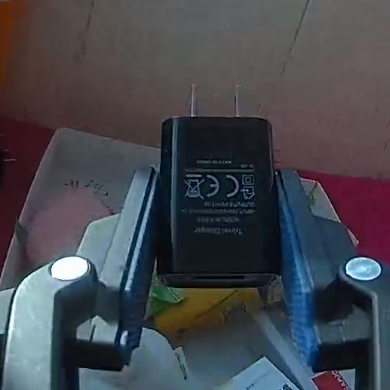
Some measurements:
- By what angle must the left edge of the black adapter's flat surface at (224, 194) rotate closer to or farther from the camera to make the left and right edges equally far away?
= Turn it farther from the camera by 6 degrees.
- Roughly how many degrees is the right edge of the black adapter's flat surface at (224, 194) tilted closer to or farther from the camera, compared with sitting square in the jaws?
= Farther from the camera by 4 degrees.
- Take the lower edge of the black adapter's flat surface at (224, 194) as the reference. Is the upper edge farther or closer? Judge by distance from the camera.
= Farther.
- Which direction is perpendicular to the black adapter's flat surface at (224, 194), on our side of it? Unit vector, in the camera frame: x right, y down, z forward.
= (0.04, -0.28, -0.96)
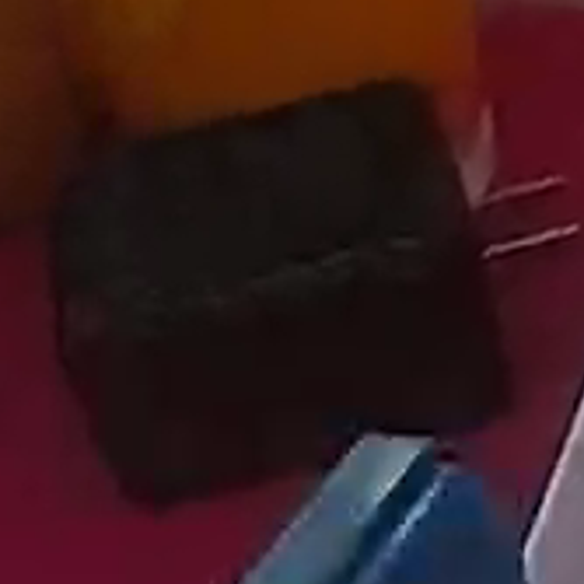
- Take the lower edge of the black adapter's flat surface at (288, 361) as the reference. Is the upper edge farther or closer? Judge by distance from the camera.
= Closer.
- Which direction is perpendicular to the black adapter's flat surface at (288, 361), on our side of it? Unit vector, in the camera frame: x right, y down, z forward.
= (0.08, 0.57, -0.81)
